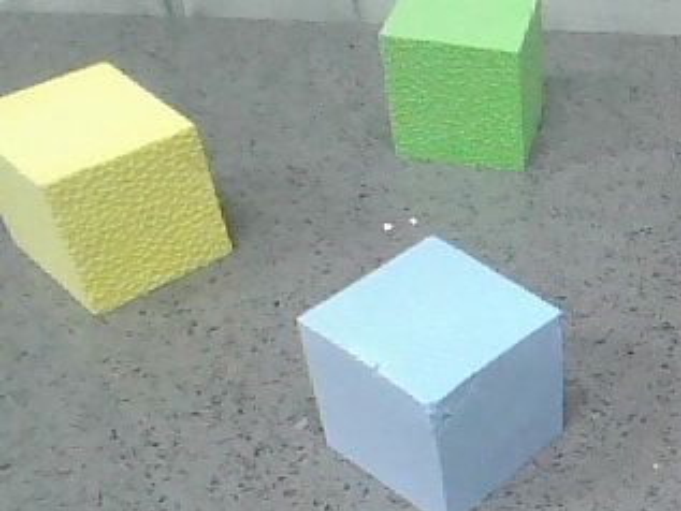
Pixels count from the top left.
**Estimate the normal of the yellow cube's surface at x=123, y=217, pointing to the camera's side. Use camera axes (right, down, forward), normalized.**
[0.58, 0.44, -0.68]

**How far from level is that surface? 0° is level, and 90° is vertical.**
90 deg

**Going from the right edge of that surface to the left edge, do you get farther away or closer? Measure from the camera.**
closer

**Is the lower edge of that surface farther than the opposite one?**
yes

